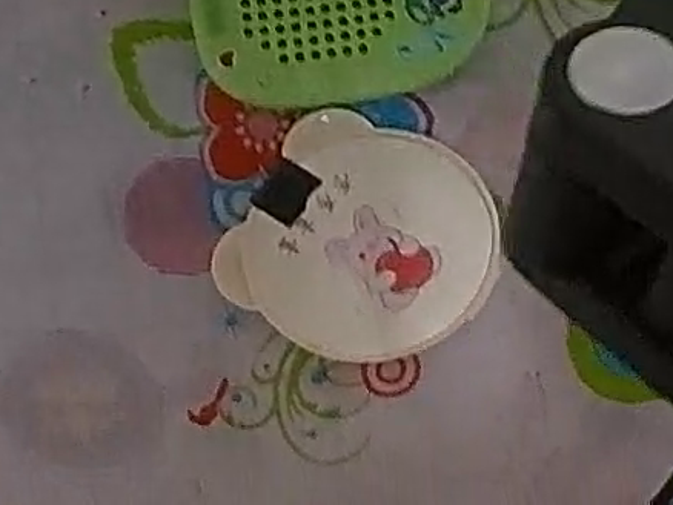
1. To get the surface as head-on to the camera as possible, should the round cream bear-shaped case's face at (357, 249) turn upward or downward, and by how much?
turn it upward by 4°
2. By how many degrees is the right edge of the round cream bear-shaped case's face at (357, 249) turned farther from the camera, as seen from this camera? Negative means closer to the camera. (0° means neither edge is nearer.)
6
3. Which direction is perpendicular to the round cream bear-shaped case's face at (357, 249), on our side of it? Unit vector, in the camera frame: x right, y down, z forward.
x=0.09, y=0.08, z=-0.99
